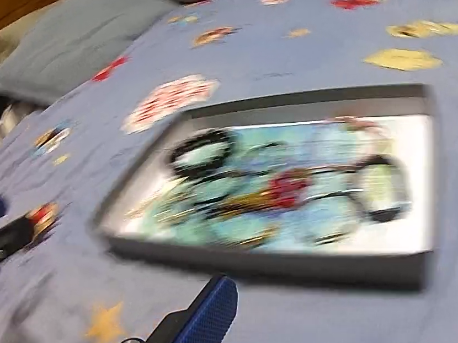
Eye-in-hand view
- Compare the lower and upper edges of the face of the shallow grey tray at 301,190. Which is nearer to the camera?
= Lower.
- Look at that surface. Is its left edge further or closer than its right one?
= Further.
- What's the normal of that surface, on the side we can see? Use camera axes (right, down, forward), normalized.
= [-0.40, -0.74, -0.55]
